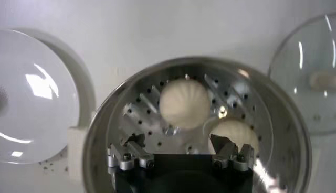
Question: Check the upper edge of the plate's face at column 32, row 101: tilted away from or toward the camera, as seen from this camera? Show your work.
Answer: Normal (right, down, forward): (-0.03, 0.18, -0.98)
Result: toward the camera

